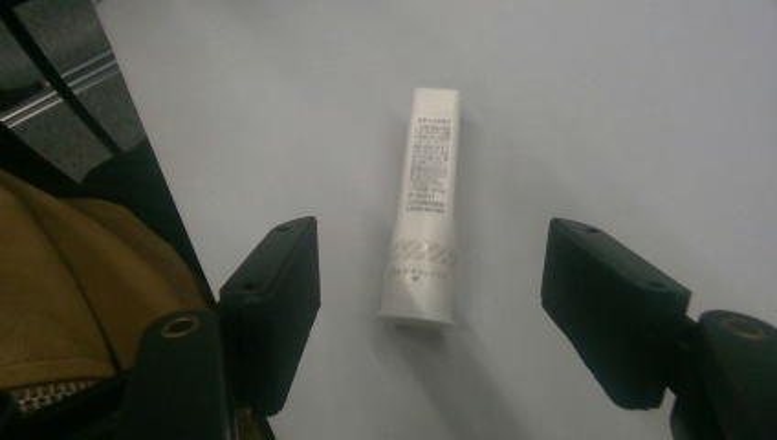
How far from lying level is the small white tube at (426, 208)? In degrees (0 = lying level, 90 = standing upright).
2°

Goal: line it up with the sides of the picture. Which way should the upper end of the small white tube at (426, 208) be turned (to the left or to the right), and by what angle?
turn it 5° left

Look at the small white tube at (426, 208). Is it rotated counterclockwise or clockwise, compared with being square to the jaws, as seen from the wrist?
CW

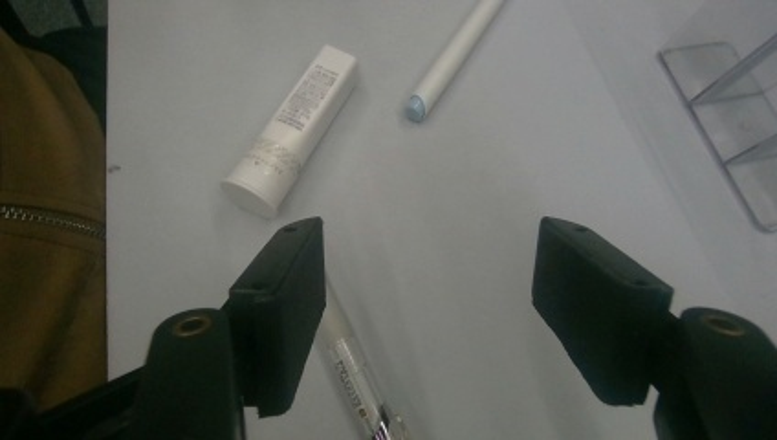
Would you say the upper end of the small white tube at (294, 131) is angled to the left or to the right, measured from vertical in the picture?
right

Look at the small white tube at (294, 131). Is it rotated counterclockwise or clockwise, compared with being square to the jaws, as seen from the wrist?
CW

